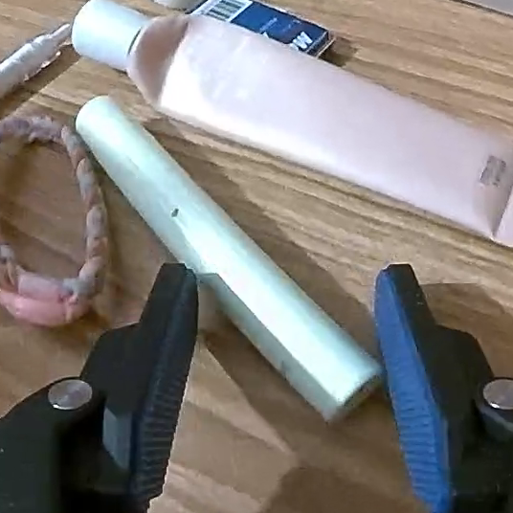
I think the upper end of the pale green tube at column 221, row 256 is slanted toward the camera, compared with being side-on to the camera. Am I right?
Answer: nope
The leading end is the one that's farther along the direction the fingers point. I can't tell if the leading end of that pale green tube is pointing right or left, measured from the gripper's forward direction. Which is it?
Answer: left
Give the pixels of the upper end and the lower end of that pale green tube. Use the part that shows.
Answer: column 86, row 103 and column 362, row 403
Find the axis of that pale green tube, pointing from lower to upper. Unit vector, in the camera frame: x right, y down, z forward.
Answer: (-0.62, -0.64, 0.45)
